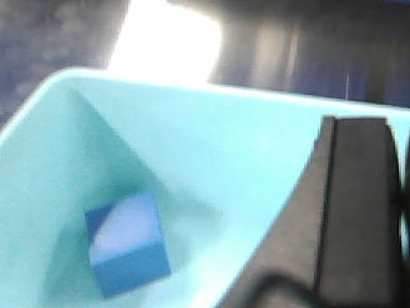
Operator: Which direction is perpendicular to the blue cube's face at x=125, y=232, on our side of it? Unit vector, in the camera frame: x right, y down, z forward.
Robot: [-0.14, -0.65, -0.75]
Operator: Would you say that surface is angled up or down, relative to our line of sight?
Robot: Up.
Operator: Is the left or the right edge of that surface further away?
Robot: Left.
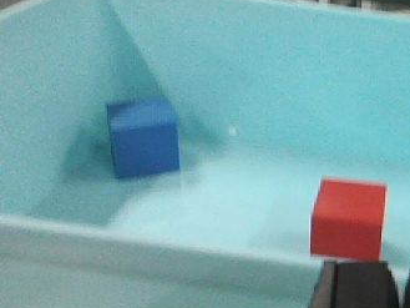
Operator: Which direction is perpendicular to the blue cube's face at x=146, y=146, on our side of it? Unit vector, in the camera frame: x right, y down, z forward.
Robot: [0.25, 0.49, -0.84]
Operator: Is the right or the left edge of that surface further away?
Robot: Right.
